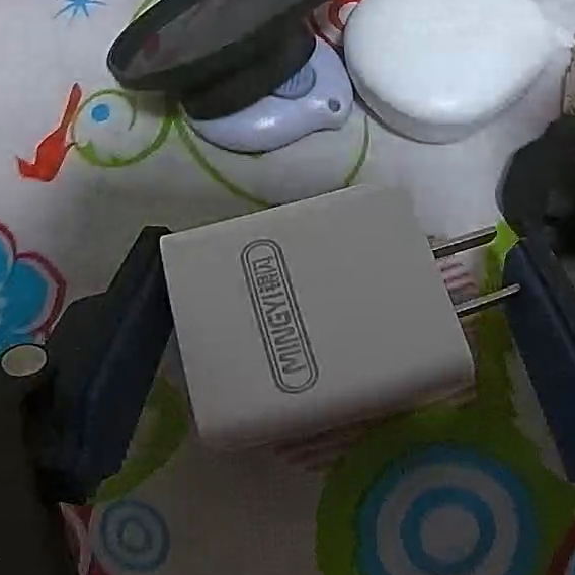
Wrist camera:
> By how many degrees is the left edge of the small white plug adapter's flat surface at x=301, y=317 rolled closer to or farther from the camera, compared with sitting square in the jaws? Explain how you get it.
Normal (right, down, forward): [-0.12, -0.25, -0.96]
Line between the fingertips: [1.00, 0.02, -0.07]
Result: 3 degrees farther
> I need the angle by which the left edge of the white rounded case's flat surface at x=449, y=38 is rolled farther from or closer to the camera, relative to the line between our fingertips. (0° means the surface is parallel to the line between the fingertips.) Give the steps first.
Normal (right, down, forward): [-0.04, -0.30, -0.95]
Line between the fingertips: [1.00, 0.02, -0.07]
Result: 1 degree closer
